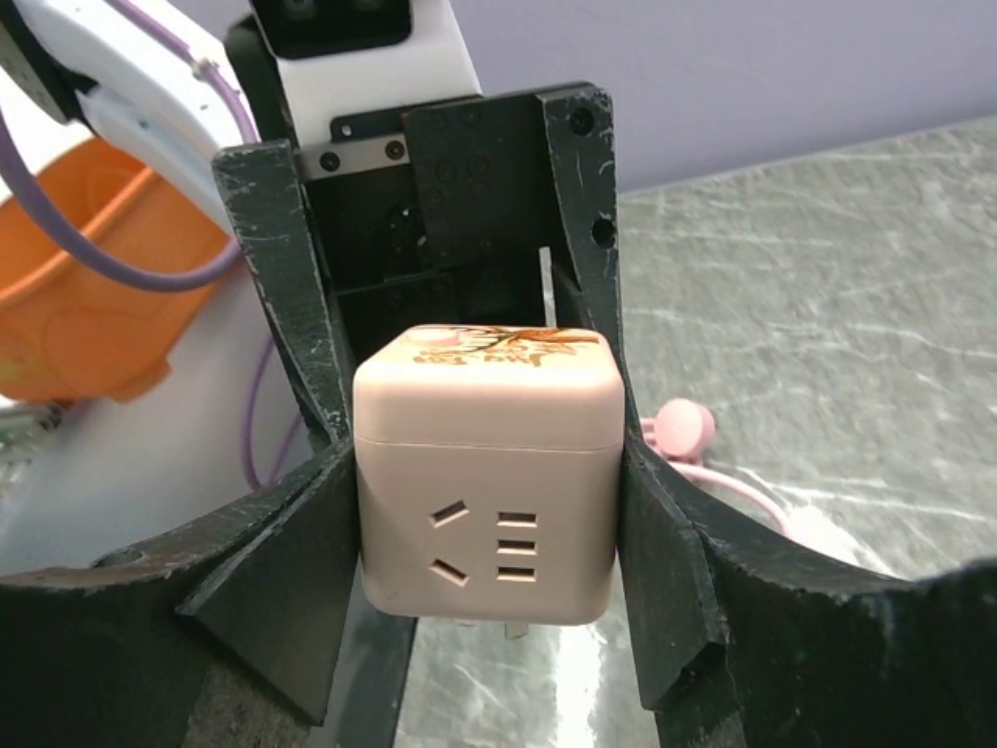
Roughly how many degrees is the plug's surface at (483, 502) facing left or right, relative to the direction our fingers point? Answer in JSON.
{"direction": "left", "degrees": 5}
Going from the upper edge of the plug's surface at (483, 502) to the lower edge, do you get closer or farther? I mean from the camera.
Farther
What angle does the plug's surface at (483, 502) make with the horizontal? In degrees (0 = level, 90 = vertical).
56°
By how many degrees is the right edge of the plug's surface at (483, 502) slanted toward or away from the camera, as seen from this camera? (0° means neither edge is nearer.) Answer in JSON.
{"direction": "toward", "degrees": 8}
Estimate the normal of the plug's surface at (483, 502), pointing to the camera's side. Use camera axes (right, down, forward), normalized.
x=-0.10, y=0.24, z=-0.96
